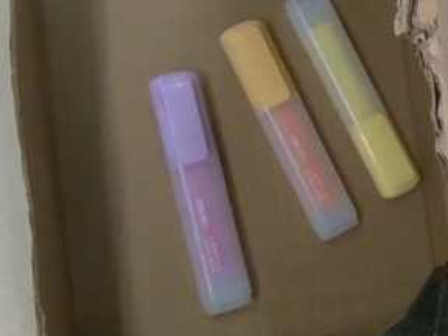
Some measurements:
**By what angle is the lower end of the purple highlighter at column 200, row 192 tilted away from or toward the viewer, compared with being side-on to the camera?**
3 degrees away.

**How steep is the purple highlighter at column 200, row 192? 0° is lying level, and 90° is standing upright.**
3 degrees.

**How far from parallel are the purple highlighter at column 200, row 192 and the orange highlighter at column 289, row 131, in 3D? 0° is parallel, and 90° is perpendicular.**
12 degrees.

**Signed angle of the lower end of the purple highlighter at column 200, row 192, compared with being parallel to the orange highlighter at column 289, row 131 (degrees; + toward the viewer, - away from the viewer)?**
-3

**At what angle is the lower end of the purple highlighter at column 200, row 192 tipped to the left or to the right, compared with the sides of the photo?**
15 degrees right.

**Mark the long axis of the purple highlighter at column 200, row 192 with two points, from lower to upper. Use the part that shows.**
column 231, row 309 and column 169, row 73

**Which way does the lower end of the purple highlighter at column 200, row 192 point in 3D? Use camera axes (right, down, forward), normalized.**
[0.24, 0.97, 0.03]

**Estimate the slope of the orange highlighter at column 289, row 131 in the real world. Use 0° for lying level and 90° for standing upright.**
0 degrees.

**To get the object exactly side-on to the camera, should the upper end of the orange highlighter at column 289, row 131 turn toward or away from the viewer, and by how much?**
Turn it 2 degrees toward the viewer.

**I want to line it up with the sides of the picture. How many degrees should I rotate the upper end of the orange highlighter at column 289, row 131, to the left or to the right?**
Turn it 26 degrees right.

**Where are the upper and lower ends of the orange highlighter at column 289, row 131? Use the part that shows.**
column 238, row 24 and column 339, row 234

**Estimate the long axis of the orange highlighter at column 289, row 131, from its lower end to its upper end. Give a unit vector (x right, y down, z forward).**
[-0.43, -0.90, 0.02]

